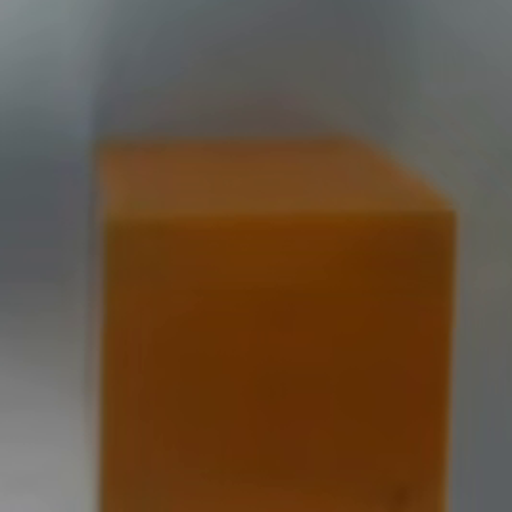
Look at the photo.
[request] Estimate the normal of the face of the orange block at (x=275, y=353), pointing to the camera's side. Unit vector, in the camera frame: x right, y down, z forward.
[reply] (0.15, 0.25, -0.96)
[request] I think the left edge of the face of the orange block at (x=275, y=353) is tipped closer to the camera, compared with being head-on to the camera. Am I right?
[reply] Yep.
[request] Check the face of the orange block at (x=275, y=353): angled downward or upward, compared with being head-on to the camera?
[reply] Down.
